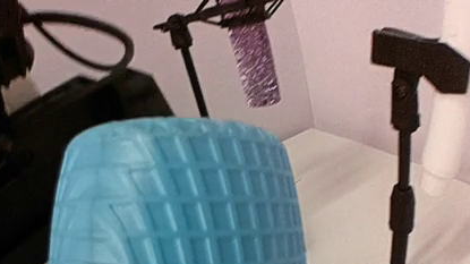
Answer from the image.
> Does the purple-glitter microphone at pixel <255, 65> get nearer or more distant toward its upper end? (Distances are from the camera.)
nearer
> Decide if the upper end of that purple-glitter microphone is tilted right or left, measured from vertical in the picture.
left
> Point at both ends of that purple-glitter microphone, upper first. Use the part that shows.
<245, 24> and <265, 106>
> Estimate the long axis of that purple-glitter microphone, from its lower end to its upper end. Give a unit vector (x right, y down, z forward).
[-0.23, -0.93, -0.29]
